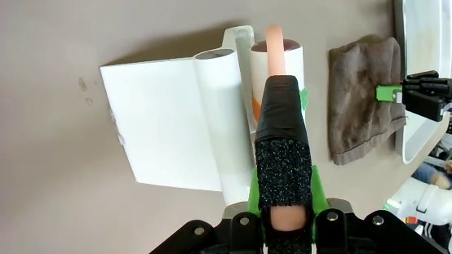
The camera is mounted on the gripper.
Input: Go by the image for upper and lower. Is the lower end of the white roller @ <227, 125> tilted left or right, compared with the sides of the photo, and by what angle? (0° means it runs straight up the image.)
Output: 11° right.
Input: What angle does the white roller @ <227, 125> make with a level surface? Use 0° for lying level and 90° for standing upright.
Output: 1°.
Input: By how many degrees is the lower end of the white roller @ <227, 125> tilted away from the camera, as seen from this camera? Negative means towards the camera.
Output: 27
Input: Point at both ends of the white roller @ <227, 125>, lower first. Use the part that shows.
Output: <242, 201> and <214, 49>
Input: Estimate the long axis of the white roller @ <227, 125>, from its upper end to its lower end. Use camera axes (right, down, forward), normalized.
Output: x=0.17, y=0.89, z=0.43
